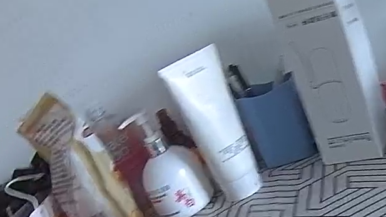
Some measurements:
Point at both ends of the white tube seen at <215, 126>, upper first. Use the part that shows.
<185, 55> and <246, 197>
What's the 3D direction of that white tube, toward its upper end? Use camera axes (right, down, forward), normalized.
(-0.41, -0.91, -0.10)
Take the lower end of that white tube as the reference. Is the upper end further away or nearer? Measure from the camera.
nearer
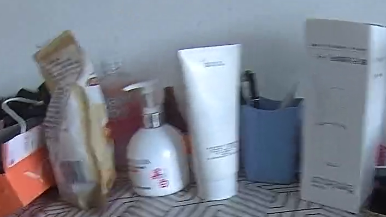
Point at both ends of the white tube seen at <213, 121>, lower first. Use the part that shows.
<216, 199> and <212, 45>
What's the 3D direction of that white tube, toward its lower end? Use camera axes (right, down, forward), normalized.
(0.05, 0.99, 0.12)
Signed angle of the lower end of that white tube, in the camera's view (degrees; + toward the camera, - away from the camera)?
-10
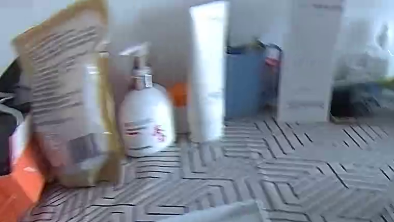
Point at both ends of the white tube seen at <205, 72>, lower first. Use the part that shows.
<207, 143> and <209, 2>
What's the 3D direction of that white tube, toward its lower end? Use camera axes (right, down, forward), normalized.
(0.11, 0.94, 0.34)
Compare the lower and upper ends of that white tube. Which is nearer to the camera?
upper
